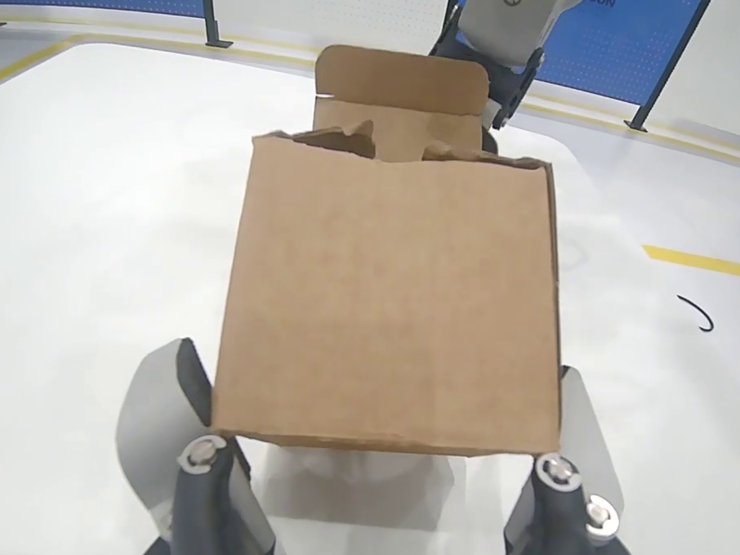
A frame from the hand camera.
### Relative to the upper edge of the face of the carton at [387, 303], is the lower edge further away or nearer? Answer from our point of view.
Nearer.

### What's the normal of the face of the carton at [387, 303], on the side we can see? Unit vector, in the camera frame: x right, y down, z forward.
(-0.03, -0.40, -0.91)

